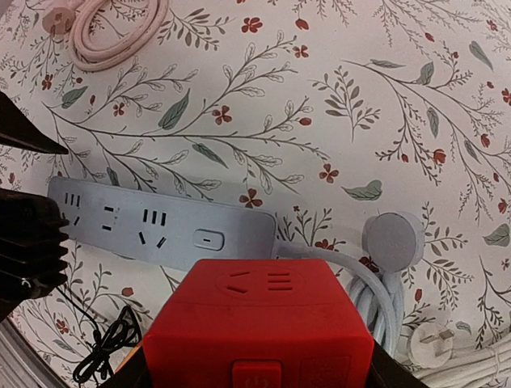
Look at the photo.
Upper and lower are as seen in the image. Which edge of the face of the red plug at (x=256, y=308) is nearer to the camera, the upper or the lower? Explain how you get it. Normal (right, down, forward): (0.00, -0.99, -0.11)
Result: the lower edge
